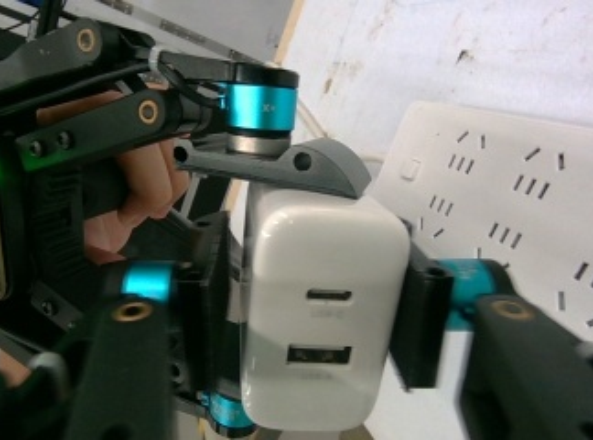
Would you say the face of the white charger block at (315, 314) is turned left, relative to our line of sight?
no

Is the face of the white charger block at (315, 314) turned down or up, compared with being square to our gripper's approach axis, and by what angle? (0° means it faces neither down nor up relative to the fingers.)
up by 1°

